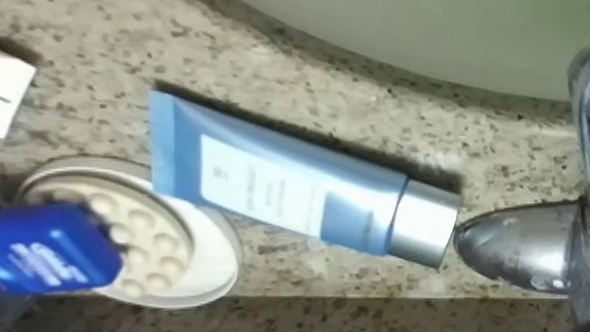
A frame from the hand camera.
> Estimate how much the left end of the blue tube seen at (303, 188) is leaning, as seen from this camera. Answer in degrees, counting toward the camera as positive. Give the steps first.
Ends: left (132, 137); right (452, 232)
Axis, right to left (right, down, forward): x=-0.92, y=-0.29, z=0.25
Result: -14
